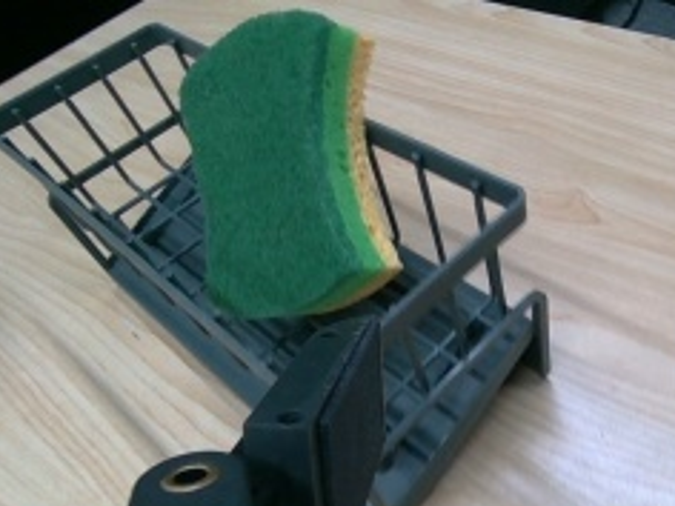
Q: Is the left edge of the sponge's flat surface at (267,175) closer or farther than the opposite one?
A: farther
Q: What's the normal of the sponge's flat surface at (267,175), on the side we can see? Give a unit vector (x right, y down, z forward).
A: [-0.68, -0.04, -0.73]
